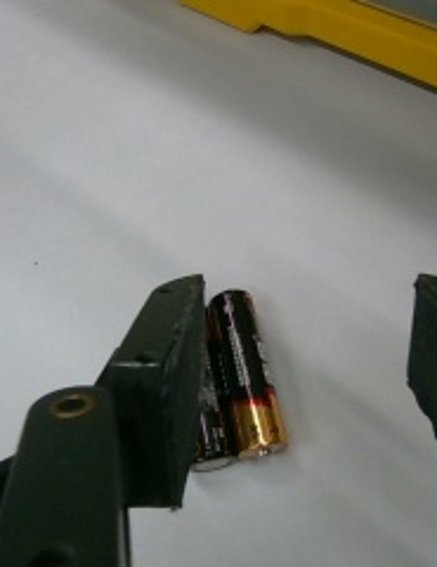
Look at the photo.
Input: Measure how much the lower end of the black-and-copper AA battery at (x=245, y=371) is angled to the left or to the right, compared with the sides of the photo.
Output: Right by 16 deg.
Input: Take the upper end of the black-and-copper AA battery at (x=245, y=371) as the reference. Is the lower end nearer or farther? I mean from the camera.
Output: Nearer.
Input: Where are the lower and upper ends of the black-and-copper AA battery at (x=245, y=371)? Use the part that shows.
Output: (x=268, y=454) and (x=223, y=292)
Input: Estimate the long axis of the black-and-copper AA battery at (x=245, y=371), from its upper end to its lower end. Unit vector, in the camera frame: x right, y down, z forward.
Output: x=0.23, y=0.84, z=-0.50
